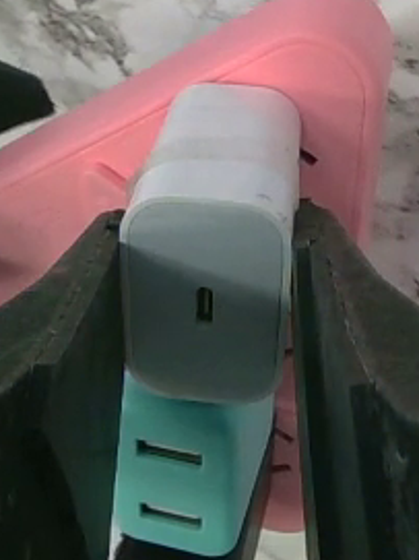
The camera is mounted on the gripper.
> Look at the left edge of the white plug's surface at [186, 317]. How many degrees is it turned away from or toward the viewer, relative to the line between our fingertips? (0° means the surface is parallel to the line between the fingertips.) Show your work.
Normal (right, down, forward): (-0.10, 0.56, -0.82)
Line between the fingertips: (1.00, -0.01, -0.07)
Result: Away by 3°.
